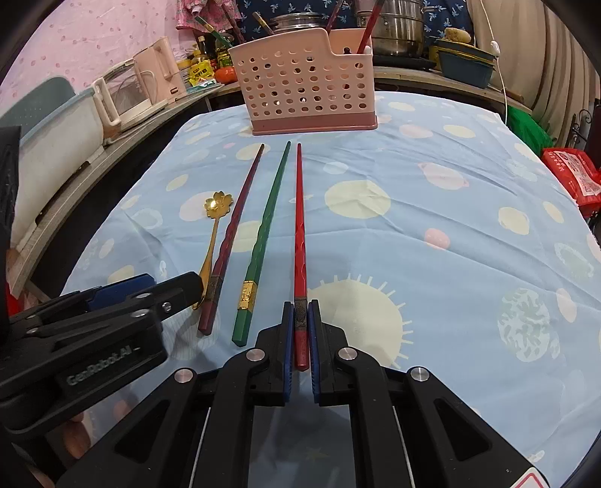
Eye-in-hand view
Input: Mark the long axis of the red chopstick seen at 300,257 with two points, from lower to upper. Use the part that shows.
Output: 301,371 and 299,143
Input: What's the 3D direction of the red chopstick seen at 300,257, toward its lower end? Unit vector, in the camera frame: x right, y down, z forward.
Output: (0.01, 0.73, -0.68)
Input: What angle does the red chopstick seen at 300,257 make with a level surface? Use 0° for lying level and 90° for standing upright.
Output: 2°
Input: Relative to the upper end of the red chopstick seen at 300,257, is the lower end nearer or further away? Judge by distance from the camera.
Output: nearer
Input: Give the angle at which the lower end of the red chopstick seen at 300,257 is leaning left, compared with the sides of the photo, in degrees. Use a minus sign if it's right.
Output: -1
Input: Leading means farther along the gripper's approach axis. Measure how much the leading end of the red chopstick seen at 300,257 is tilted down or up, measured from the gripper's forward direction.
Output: 35° up
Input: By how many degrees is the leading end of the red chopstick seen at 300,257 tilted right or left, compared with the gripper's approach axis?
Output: 1° left
